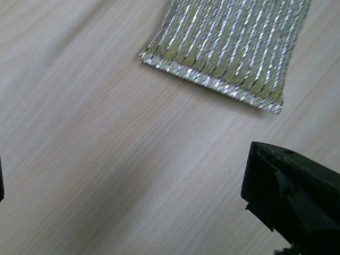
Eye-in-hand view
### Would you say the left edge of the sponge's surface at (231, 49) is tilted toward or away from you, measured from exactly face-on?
Toward me

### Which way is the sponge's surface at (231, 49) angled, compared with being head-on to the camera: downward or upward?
Upward

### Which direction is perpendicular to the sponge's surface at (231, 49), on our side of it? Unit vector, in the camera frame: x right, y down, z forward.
[0.29, -0.26, -0.92]

